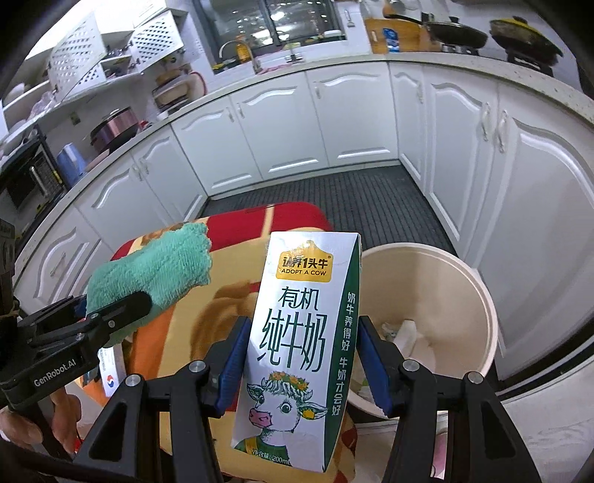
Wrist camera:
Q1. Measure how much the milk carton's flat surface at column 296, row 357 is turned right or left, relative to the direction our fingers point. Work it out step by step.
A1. Normal (right, down, forward): x=-0.19, y=-0.44, z=-0.88
Fingers: x=0.01, y=-0.16, z=0.99
Result: 13° left

